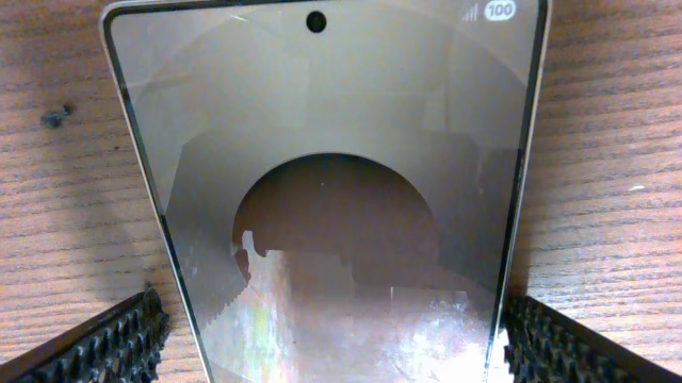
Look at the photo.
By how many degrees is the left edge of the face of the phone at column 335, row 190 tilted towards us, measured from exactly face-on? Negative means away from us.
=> -2
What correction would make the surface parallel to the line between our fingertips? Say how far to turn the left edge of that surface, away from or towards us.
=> Turn it 1° towards us.
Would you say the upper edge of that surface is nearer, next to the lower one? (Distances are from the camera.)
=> Yes.
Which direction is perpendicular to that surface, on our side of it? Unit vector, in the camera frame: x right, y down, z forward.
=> [-0.02, 0.42, -0.91]
